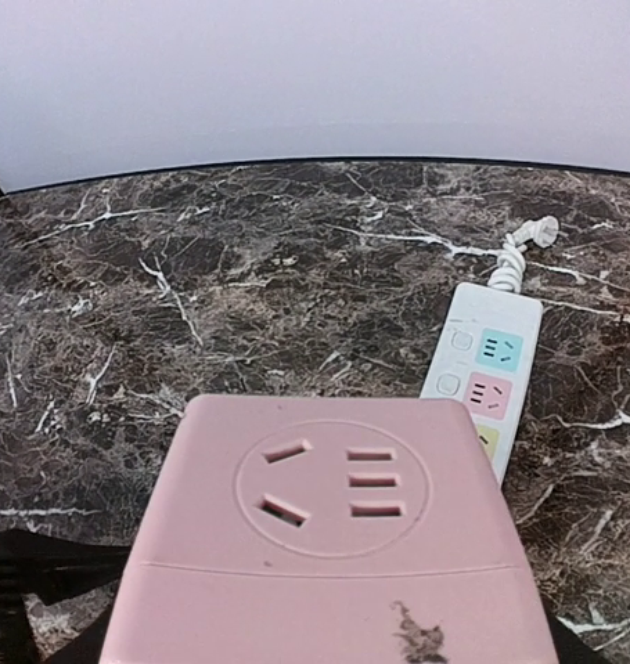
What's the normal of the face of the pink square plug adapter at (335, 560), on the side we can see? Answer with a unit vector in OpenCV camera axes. (0.02, -0.89, -0.46)
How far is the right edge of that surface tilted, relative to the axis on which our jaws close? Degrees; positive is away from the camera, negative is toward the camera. 2
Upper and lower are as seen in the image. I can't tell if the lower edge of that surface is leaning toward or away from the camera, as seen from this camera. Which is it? toward the camera
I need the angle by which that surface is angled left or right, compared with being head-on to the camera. right by 3 deg
